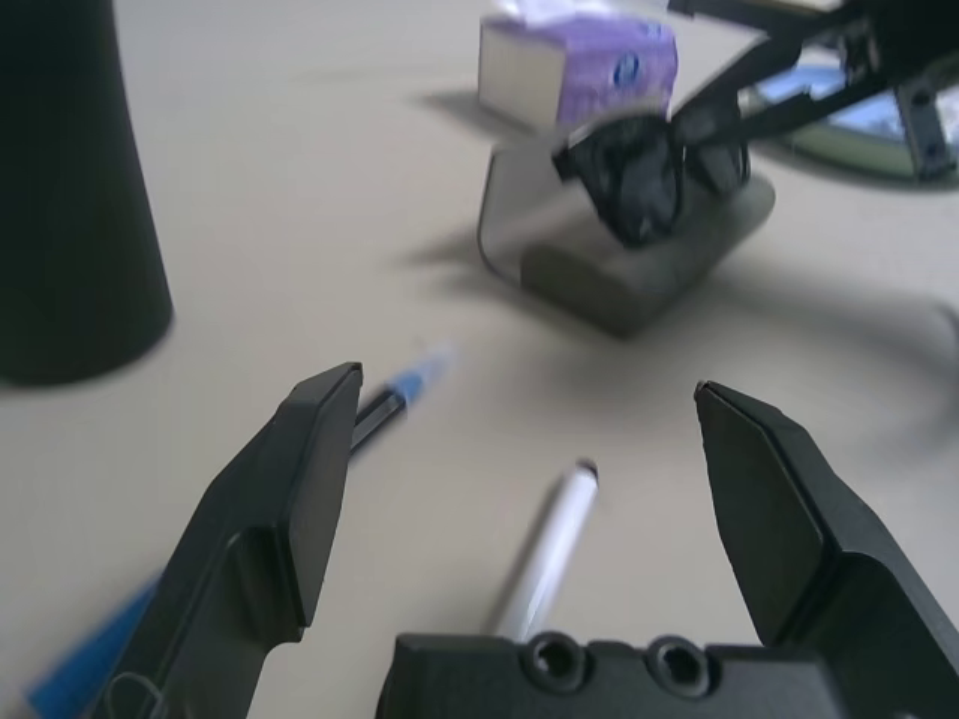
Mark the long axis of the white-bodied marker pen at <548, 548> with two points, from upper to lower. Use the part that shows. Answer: <588, 460> and <506, 642>
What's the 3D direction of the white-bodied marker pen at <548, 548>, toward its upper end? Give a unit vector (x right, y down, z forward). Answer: (0.44, -0.59, 0.68)
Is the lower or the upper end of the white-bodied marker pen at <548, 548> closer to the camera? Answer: The lower end.
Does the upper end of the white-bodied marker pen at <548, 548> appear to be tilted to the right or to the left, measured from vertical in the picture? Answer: To the right.
